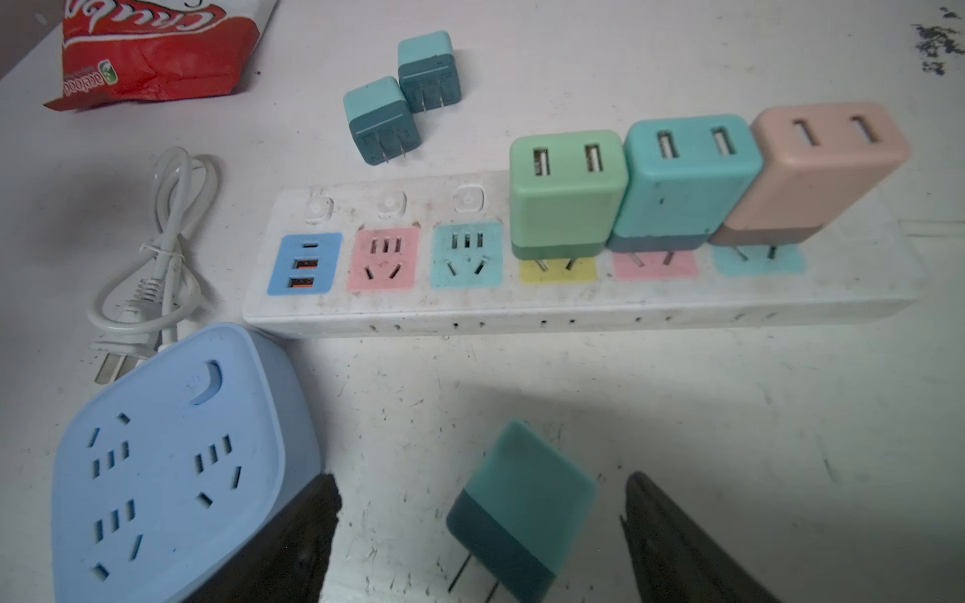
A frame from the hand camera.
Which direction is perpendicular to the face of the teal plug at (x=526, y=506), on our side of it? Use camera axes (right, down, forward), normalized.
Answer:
x=-0.12, y=-0.46, z=-0.88
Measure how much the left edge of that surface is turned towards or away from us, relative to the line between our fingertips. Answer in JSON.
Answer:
{"direction": "away", "degrees": 7}
